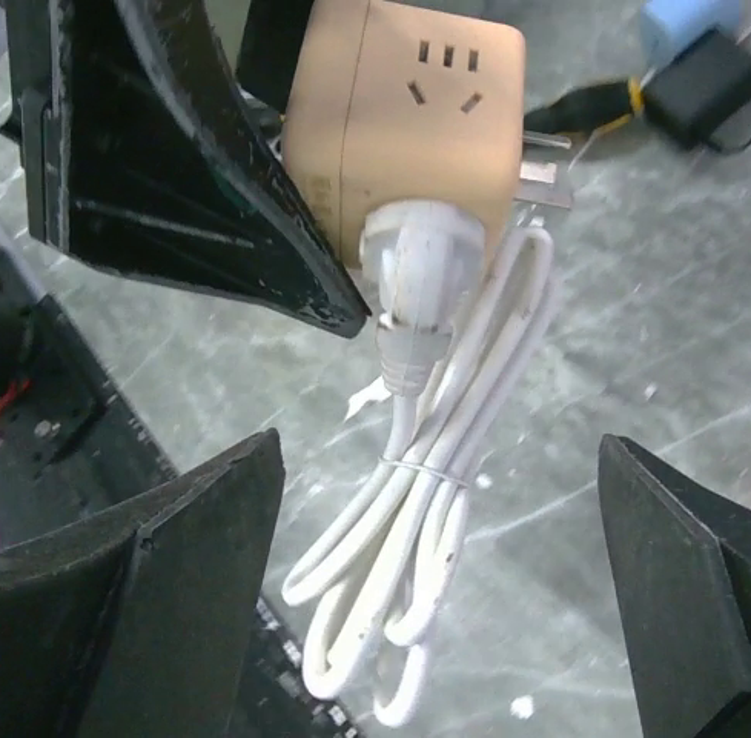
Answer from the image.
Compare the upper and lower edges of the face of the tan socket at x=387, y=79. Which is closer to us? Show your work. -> Normal (right, down, forward): [-0.06, -0.42, -0.91]
Result: The lower edge
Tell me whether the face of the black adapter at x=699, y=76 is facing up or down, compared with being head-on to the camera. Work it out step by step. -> Normal (right, down, forward): [-0.46, -0.21, -0.86]
Result: Up
